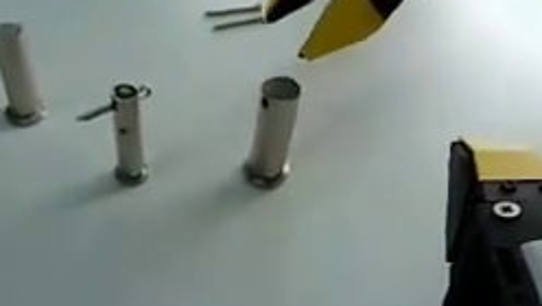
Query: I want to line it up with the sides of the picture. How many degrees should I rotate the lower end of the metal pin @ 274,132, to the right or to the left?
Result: Turn it to the right by 10°
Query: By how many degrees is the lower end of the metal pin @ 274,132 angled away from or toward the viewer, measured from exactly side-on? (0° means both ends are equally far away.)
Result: Away from the viewer by 45°
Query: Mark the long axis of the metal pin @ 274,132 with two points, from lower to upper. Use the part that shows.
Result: 263,187 and 283,76
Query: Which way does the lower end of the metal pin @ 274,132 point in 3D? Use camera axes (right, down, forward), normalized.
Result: [-0.12, 0.68, 0.73]
